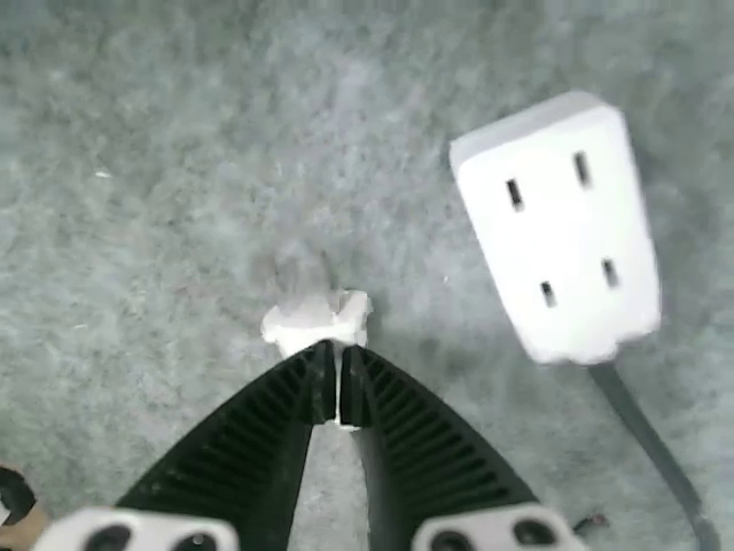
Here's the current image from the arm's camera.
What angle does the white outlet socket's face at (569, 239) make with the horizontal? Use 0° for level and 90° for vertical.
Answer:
1 deg
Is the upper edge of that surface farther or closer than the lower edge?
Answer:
closer
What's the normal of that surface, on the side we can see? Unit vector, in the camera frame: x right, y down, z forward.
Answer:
(-0.09, 0.44, -0.89)
